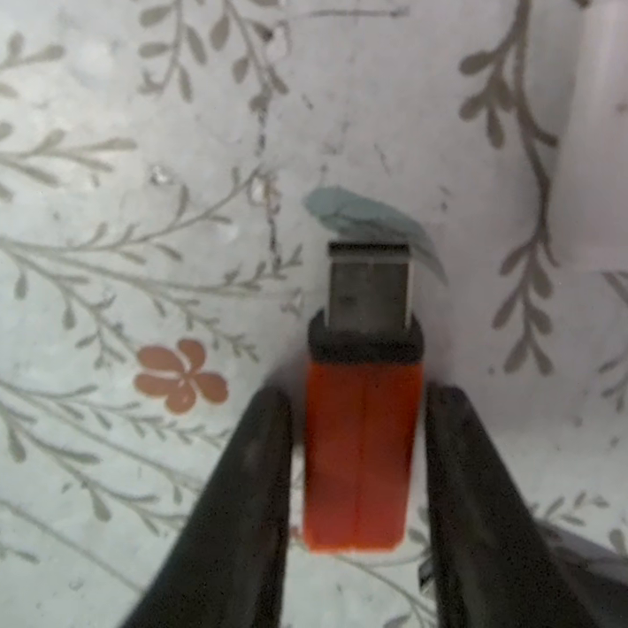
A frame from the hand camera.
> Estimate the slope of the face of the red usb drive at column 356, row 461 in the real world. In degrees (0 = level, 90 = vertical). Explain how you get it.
Normal (right, down, forward): x=0.01, y=0.60, z=-0.80
Up: x=-0.01, y=0.64, z=-0.77
Result: 3°.
